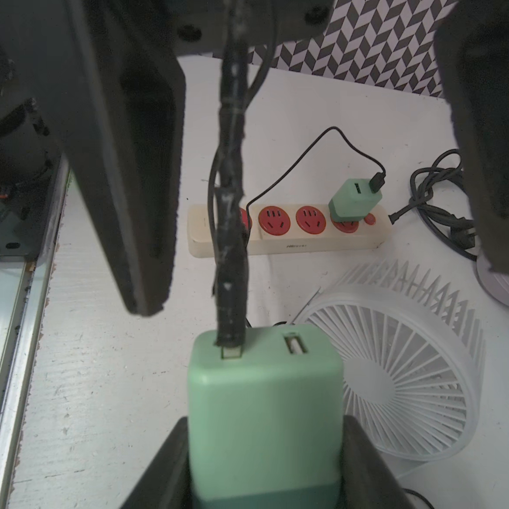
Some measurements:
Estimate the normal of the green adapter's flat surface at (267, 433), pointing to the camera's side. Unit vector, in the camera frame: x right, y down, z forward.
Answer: (0.13, 0.07, -0.99)
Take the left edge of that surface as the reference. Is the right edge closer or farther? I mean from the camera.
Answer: Farther
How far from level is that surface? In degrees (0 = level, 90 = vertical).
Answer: 35°
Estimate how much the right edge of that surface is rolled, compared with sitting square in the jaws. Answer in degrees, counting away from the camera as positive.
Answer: 6
